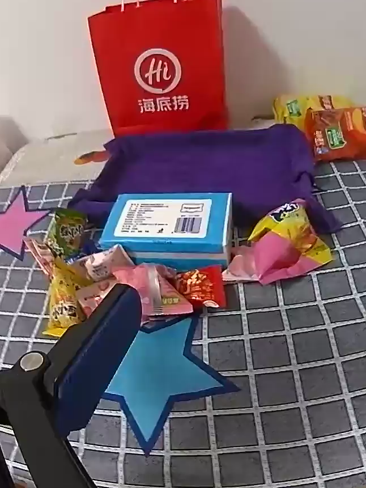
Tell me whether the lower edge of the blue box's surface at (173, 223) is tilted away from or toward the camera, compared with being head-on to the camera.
Toward the camera.
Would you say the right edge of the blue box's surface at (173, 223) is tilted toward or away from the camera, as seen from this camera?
Toward the camera.
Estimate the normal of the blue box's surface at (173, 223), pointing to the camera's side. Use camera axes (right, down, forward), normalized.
[-0.19, -0.64, -0.74]
